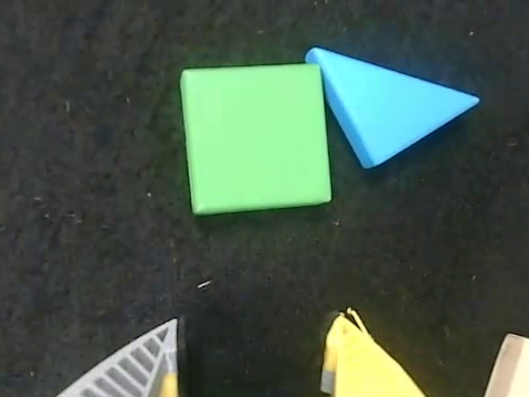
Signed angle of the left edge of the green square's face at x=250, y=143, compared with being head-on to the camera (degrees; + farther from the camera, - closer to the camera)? -11
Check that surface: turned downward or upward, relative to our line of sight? Up.
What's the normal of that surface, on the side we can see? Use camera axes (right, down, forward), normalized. x=0.22, y=-0.11, z=-0.97
